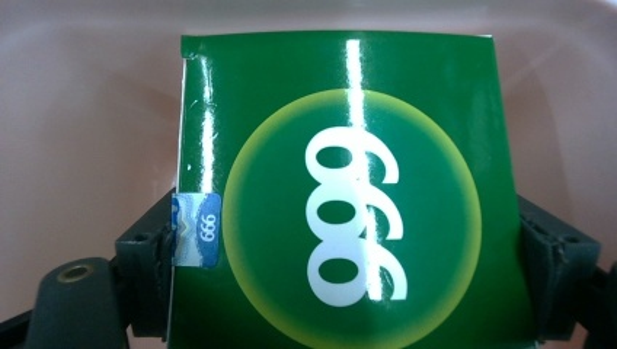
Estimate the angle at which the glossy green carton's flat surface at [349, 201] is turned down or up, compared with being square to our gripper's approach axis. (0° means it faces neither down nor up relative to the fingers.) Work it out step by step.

Normal (right, down, forward): x=0.01, y=-0.16, z=-0.99
Fingers: x=-0.01, y=-0.31, z=0.95
Result: Up by 27 deg

